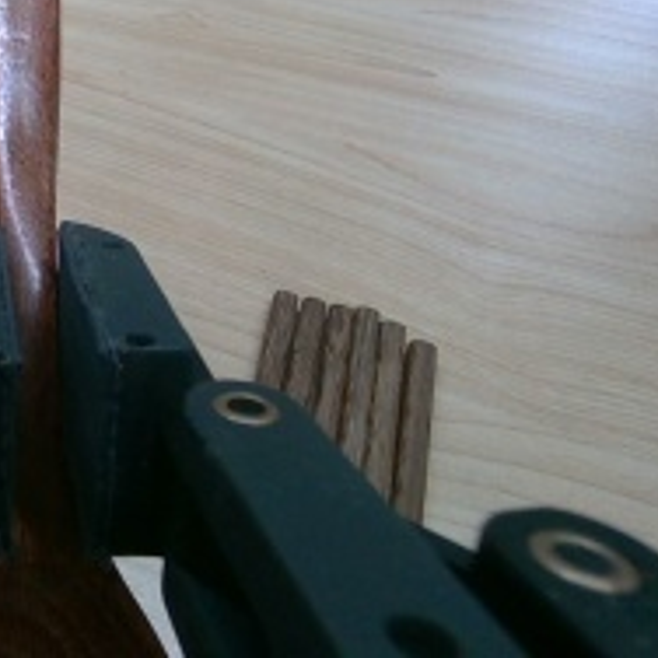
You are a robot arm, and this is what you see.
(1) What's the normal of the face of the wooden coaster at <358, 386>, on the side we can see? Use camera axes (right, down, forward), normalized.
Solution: x=0.31, y=-0.57, z=-0.76
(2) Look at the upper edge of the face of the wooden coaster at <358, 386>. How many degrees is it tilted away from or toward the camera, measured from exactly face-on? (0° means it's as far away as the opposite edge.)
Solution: Away from the camera by 33 degrees
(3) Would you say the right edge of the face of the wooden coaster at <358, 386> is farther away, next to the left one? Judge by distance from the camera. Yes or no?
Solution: Yes
